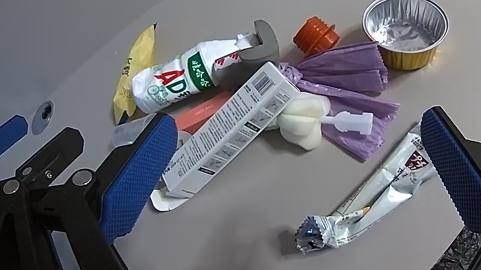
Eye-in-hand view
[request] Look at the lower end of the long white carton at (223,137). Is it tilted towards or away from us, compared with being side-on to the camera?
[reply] Away from us
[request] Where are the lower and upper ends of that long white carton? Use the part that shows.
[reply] (163,199) and (284,74)
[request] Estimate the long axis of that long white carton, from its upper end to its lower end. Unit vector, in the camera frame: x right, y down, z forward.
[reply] [-0.67, 0.70, 0.27]
